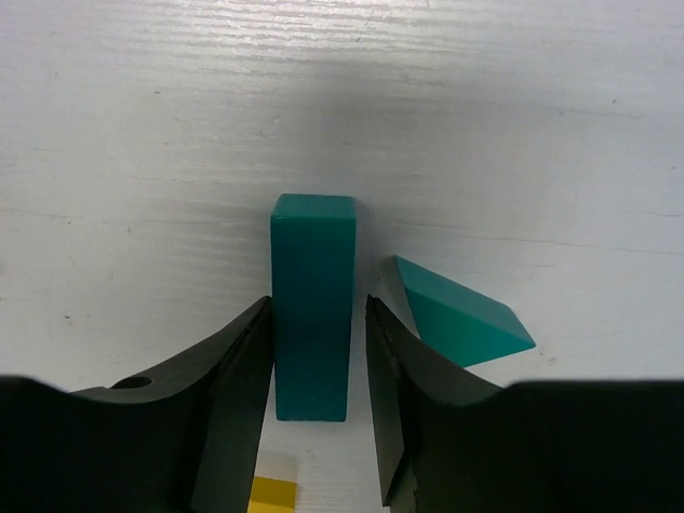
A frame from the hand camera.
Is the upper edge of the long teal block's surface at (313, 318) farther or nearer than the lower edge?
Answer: nearer
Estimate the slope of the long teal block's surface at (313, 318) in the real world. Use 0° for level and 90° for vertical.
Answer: 1 degree
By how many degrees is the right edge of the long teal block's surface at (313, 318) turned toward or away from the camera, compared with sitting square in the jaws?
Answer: away from the camera by 2 degrees
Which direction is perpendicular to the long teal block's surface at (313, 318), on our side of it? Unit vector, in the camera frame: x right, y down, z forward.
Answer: [0.03, 0.38, -0.93]
